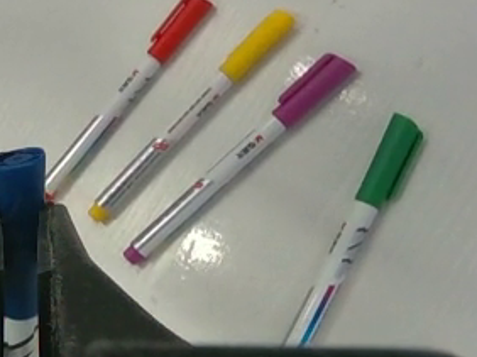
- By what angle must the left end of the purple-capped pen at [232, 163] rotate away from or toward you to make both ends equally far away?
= turn it toward me by 1°
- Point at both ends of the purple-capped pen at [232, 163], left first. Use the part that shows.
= [128, 260] and [345, 58]
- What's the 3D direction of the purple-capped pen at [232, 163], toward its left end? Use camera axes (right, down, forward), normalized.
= x=-0.72, y=0.69, z=0.03
